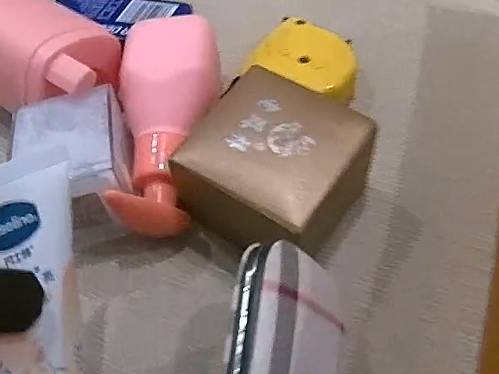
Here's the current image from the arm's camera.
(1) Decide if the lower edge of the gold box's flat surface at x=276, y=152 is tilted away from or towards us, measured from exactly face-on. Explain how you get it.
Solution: Normal (right, down, forward): x=-0.09, y=-0.51, z=-0.86
Result: towards
